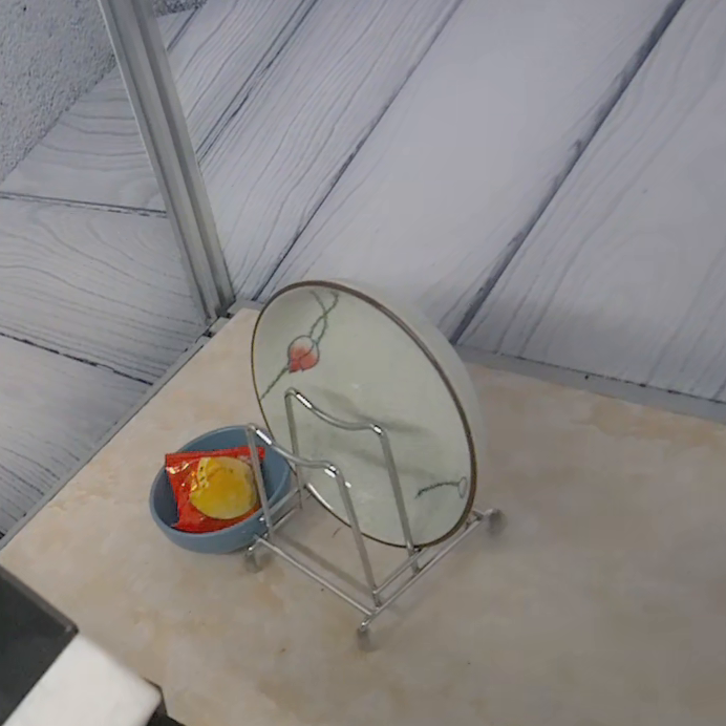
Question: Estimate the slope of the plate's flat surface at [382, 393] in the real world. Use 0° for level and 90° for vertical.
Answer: 81 deg

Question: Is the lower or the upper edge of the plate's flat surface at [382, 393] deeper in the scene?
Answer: lower

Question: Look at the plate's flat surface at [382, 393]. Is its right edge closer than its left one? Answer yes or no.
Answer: yes

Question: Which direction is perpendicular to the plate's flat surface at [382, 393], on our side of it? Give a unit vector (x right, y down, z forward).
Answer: (-0.64, 0.45, -0.62)

